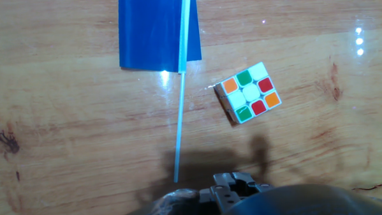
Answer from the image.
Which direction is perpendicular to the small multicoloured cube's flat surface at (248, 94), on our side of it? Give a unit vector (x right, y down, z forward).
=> x=0.03, y=0.02, z=-1.00
